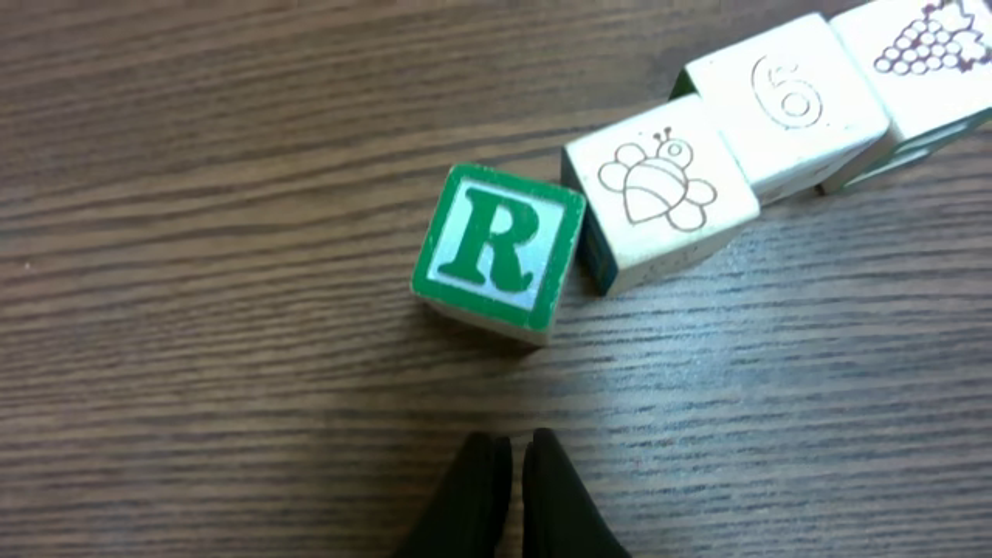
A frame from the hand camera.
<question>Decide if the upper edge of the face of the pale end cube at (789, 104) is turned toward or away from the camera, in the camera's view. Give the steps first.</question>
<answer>Normal (right, down, forward): (-0.10, -0.20, -0.97)
Result: away</answer>
